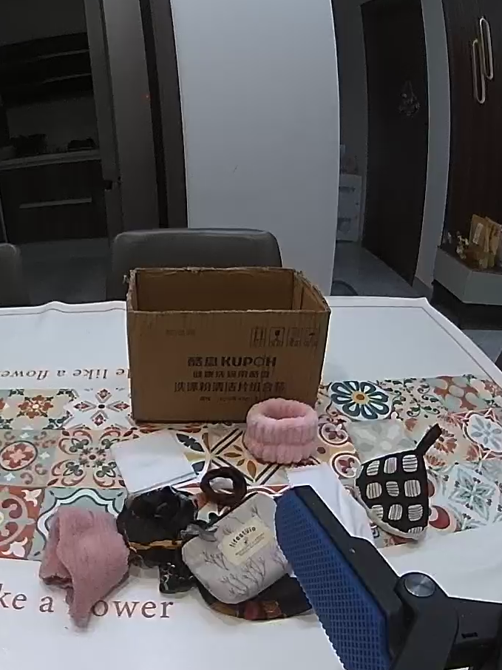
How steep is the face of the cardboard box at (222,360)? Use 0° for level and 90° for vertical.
89°
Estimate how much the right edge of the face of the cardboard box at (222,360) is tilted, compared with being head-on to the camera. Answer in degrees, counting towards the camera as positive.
-6
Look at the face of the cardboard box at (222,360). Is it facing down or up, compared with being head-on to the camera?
down
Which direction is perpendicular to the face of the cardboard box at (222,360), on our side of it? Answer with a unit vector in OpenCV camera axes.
x=0.15, y=0.47, z=-0.87
